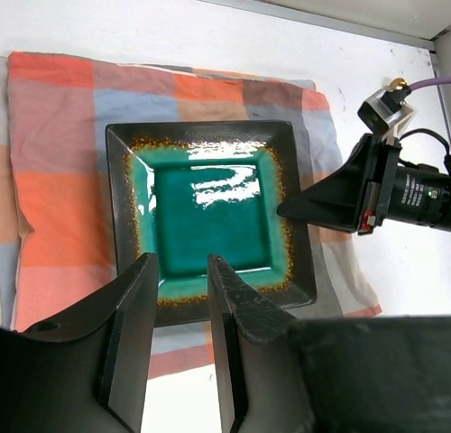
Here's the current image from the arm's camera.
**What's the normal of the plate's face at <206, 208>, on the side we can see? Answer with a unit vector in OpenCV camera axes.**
x=0.28, y=-0.11, z=-0.95

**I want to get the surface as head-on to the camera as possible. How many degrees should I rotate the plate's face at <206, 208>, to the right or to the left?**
turn it 13° left

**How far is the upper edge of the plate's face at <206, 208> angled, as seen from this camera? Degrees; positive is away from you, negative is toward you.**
8

